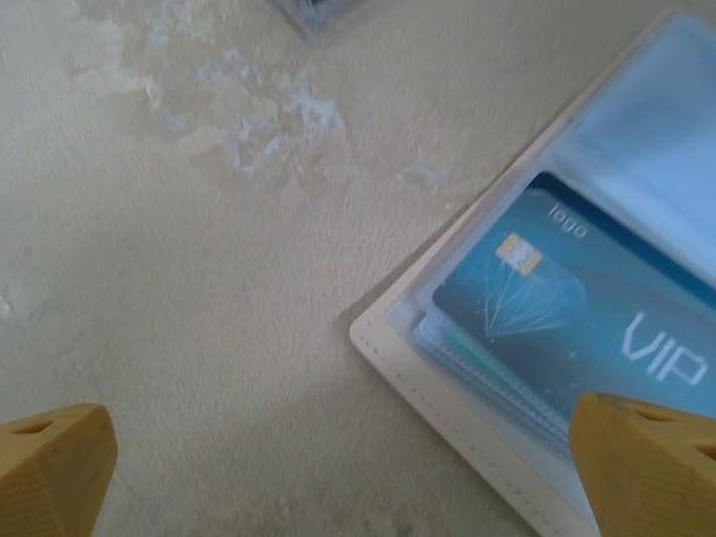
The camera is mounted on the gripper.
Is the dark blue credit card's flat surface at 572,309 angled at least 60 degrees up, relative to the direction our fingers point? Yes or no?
No.
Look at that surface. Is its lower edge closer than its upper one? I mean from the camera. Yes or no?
Yes.
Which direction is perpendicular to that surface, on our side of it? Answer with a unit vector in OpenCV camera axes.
[-0.01, -0.24, -0.97]
